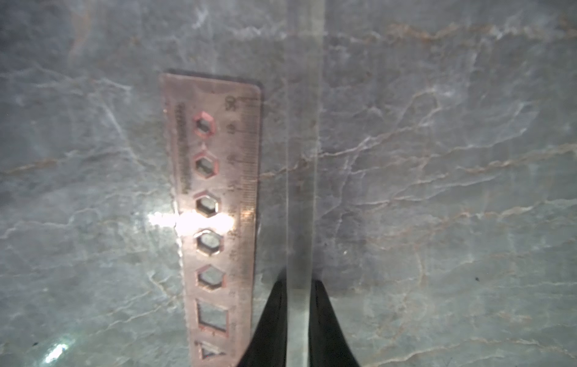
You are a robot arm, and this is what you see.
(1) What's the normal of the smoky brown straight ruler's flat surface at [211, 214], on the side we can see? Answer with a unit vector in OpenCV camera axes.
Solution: [0.03, 0.38, -0.92]
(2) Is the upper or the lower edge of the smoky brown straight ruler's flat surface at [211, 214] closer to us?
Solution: The upper edge
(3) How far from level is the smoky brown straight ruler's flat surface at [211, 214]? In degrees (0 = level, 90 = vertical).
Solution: 1°
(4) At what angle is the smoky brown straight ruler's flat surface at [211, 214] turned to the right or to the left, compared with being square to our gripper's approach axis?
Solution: To the right by 4°
